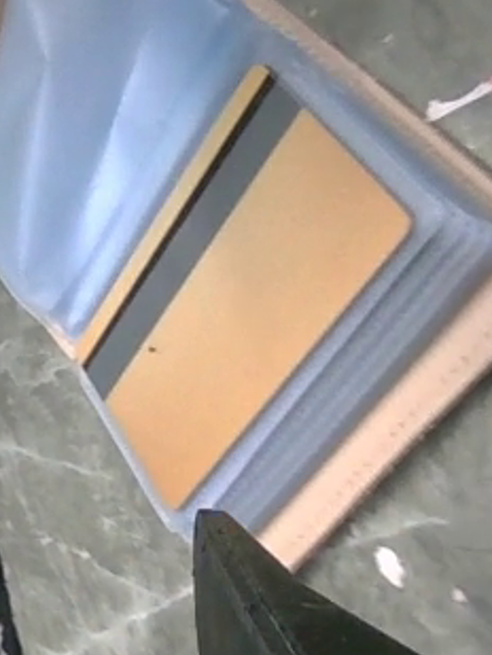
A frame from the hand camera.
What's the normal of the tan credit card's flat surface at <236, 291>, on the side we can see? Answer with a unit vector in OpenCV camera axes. x=-0.65, y=-0.05, z=-0.76
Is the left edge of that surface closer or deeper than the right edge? Deeper.
